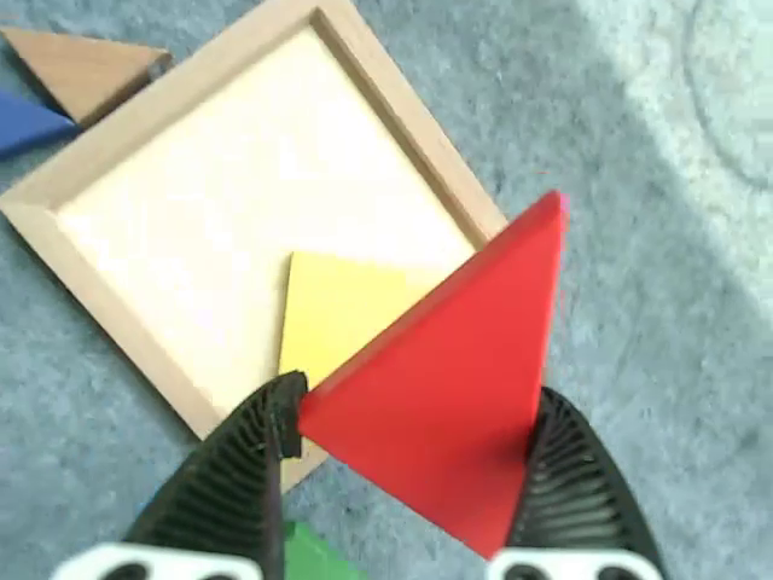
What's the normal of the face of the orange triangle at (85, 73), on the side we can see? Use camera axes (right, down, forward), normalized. [0.14, 0.07, -0.99]
